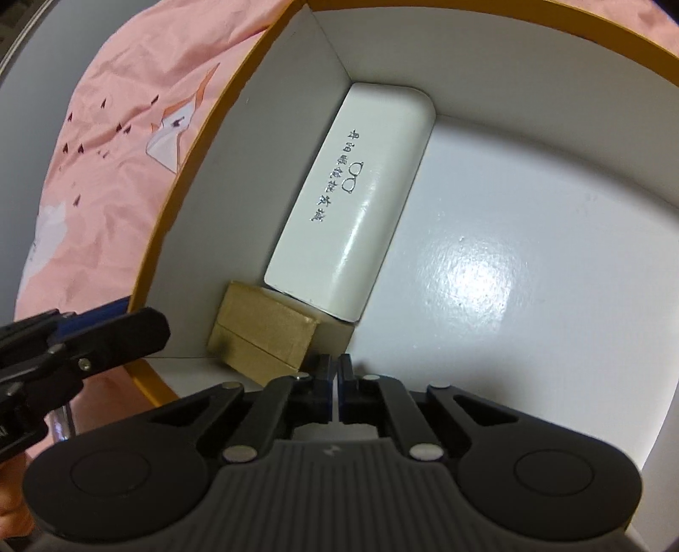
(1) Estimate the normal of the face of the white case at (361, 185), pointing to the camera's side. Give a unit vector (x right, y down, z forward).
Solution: x=-0.27, y=-0.18, z=-0.95
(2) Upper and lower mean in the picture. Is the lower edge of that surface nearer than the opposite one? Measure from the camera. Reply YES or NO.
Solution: YES
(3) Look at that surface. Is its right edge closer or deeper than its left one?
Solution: closer
